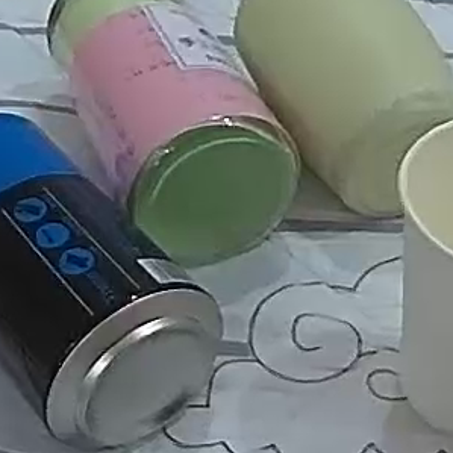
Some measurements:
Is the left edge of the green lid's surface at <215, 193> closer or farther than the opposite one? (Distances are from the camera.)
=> Closer.
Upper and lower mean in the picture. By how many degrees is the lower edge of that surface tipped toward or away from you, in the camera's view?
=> Away from me by 36 deg.
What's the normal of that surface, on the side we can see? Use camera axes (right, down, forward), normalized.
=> x=0.36, y=0.57, z=-0.74
